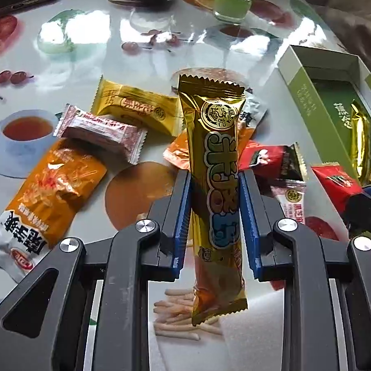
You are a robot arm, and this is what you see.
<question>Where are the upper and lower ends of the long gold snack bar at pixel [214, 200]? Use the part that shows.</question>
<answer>[208, 73] and [221, 324]</answer>
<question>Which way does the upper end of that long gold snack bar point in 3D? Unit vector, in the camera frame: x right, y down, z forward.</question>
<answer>[-0.05, -0.99, -0.10]</answer>
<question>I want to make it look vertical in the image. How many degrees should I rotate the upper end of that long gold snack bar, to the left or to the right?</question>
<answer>turn it 3 degrees right</answer>
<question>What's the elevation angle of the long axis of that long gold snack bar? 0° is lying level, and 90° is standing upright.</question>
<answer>24 degrees</answer>
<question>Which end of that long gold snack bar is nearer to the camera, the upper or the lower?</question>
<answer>upper</answer>
